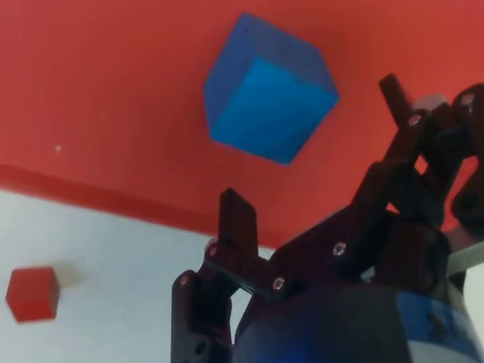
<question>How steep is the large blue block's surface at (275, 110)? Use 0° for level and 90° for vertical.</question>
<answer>4 deg</answer>
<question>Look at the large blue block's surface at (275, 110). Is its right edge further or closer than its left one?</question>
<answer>further</answer>
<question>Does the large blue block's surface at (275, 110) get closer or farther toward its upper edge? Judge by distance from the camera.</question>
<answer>closer</answer>
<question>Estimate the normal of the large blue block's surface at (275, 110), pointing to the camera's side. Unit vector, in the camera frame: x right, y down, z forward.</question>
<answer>[0.11, 0.72, -0.68]</answer>
